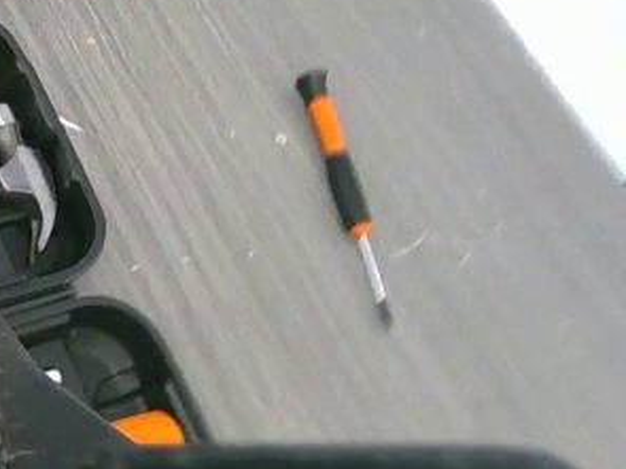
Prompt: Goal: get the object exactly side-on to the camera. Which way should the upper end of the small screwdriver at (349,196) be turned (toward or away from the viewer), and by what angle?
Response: turn it toward the viewer by 17°

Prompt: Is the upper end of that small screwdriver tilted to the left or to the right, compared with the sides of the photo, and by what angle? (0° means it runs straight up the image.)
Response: left by 17°

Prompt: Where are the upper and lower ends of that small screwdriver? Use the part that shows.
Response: (310,70) and (389,327)

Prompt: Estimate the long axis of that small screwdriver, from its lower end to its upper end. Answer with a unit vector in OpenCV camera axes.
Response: x=-0.24, y=-0.93, z=0.26

